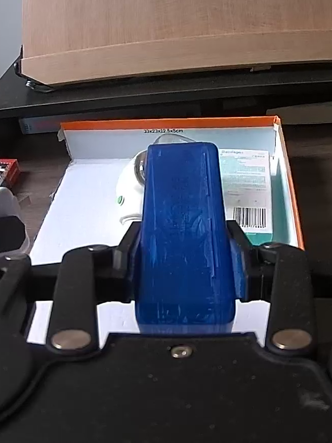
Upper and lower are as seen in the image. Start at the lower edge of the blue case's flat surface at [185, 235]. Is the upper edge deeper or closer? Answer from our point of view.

deeper

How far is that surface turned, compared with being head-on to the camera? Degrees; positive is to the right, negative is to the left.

-4

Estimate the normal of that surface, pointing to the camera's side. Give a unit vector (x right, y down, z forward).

(-0.10, -0.60, -0.79)

